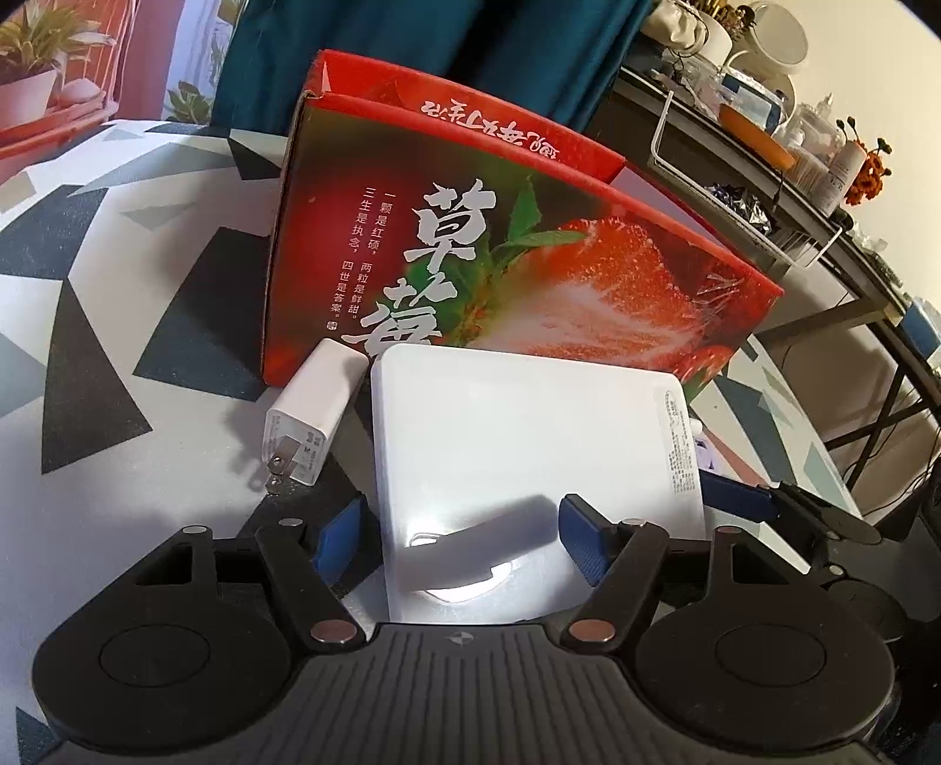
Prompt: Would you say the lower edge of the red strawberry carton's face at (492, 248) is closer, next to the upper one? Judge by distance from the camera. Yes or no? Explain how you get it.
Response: Normal (right, down, forward): [0.30, 0.72, -0.63]
Result: no

